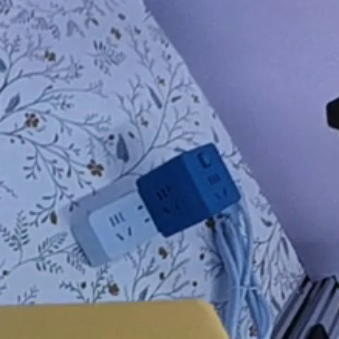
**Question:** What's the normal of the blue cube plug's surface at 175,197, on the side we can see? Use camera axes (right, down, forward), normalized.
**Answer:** (-0.48, 0.27, -0.84)

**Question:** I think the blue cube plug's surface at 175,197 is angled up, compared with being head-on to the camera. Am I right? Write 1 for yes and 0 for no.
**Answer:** 0

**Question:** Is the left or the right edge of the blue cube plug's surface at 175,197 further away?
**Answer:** Left

